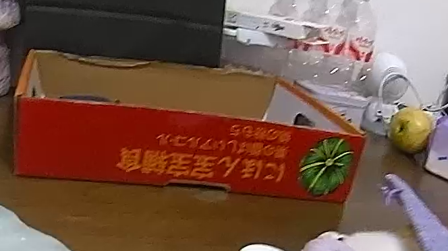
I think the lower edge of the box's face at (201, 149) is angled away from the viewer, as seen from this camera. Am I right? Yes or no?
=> Yes.
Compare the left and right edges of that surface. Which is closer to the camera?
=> The left edge.
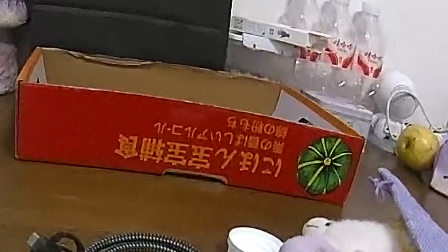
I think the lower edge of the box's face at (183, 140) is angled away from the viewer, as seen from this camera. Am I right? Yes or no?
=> Yes.
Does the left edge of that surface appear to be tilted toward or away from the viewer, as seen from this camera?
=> Toward the viewer.
